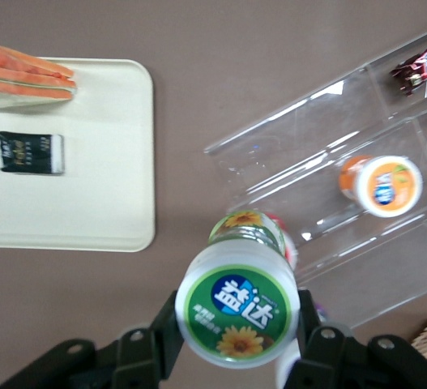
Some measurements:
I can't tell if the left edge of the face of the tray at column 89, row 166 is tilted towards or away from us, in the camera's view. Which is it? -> Away
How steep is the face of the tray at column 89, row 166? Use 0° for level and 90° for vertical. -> 0 degrees
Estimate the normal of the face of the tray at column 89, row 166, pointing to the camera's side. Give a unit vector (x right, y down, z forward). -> [-0.17, 0.12, -0.98]
